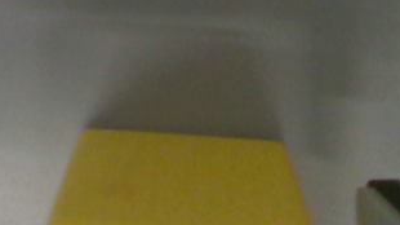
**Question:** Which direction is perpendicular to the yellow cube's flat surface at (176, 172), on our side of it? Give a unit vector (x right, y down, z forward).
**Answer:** (0.06, -0.94, -0.35)

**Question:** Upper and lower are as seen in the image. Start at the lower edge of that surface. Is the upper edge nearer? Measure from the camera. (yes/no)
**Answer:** No.

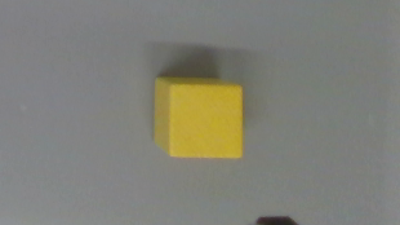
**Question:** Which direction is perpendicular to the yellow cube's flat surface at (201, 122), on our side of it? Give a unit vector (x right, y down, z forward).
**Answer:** (0.25, 0.11, -0.96)

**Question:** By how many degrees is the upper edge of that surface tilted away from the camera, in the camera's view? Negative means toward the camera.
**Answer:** -7

